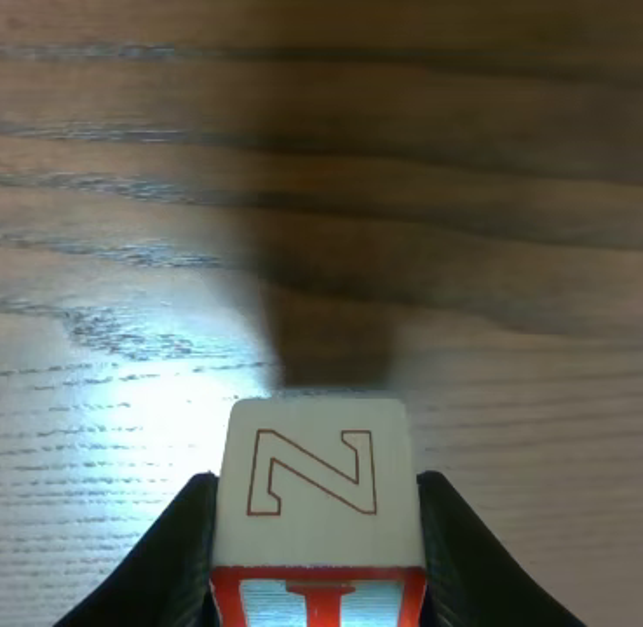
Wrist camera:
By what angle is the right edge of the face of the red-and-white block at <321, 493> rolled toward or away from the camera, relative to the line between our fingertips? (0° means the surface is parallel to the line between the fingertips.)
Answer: 1° toward the camera
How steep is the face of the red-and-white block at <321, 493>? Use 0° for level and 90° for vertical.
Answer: 65°
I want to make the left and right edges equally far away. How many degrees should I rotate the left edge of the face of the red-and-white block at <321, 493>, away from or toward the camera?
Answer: 0°
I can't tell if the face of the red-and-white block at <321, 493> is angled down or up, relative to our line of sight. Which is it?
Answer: Up
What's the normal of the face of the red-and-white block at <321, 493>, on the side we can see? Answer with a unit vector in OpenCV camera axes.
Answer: (0.00, -0.72, -0.69)
